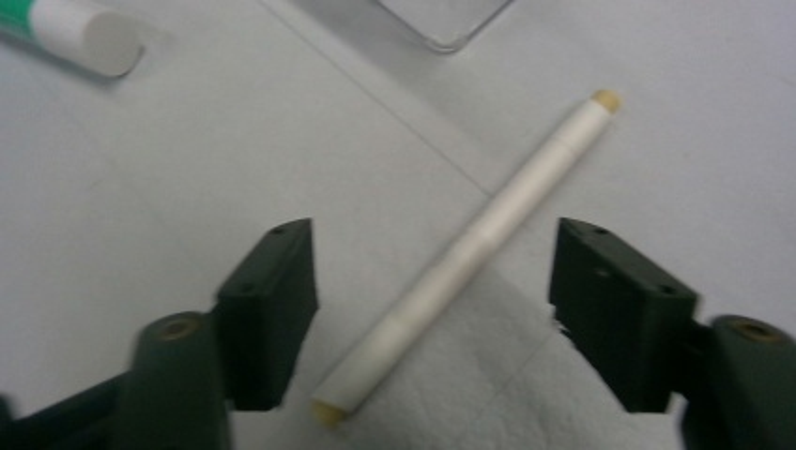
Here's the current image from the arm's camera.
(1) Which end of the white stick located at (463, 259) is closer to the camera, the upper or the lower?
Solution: the lower end
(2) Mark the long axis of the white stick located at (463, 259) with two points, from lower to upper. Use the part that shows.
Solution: (317, 416) and (614, 94)
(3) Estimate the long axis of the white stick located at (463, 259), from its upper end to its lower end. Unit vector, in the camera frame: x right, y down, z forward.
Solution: (-0.69, 0.71, -0.14)
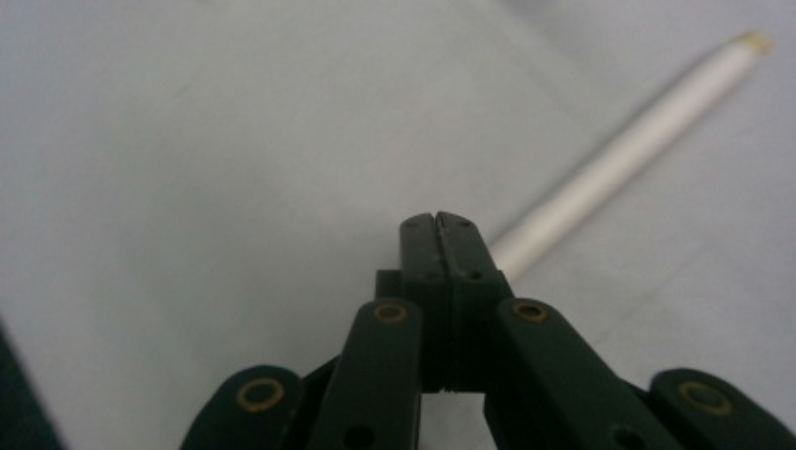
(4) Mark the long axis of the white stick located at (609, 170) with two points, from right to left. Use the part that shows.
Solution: (762, 35) and (498, 268)
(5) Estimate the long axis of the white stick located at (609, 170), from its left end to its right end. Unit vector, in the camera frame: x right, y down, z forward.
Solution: (0.76, -0.65, 0.06)
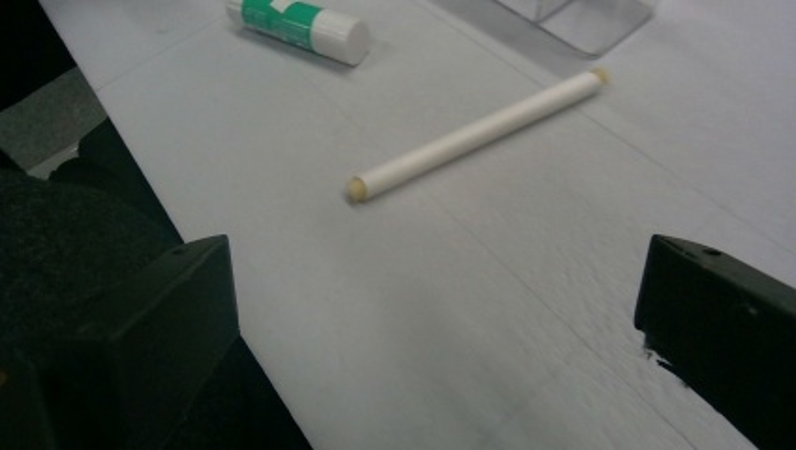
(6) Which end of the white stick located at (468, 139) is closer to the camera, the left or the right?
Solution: the left end
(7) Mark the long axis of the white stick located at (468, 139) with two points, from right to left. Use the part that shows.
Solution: (607, 75) and (348, 194)
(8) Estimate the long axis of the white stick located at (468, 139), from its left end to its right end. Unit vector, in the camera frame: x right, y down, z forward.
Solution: (0.90, -0.43, 0.12)
